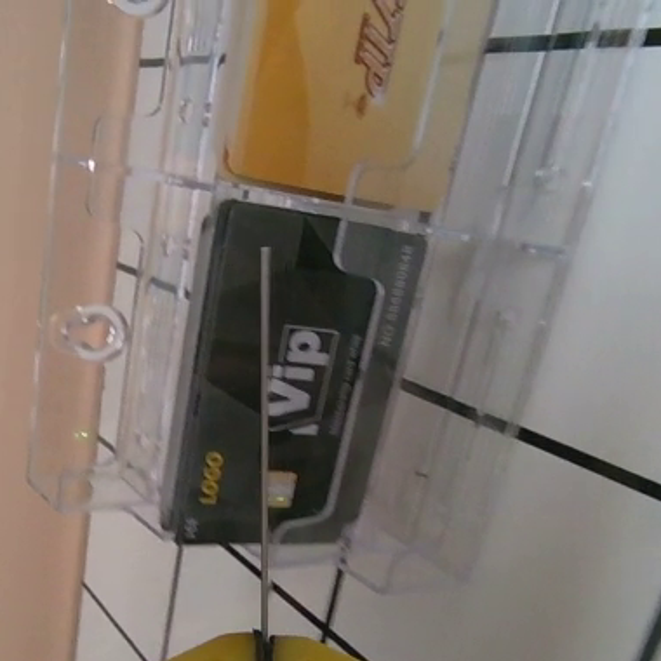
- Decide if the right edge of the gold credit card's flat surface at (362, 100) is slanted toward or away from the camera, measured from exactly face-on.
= Away from the camera
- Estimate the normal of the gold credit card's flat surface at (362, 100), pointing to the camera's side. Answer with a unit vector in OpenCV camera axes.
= (0.29, 0.25, -0.92)
